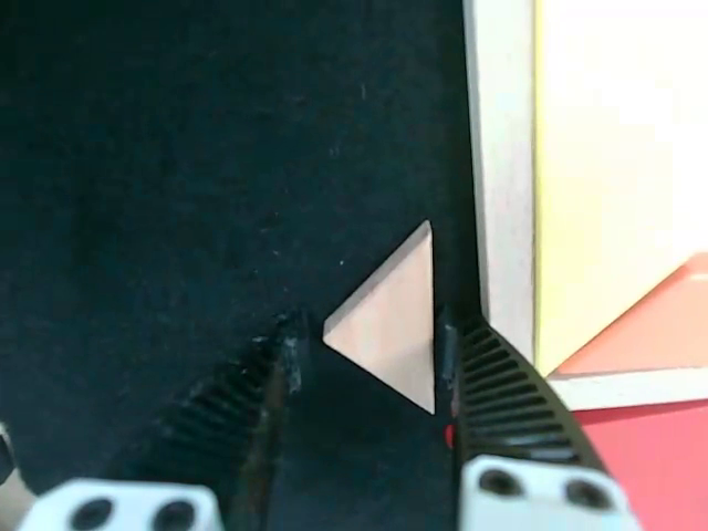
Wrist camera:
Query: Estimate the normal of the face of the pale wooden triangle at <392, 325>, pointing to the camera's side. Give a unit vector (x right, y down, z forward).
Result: (0.03, 0.49, -0.87)
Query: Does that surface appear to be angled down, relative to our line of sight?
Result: yes
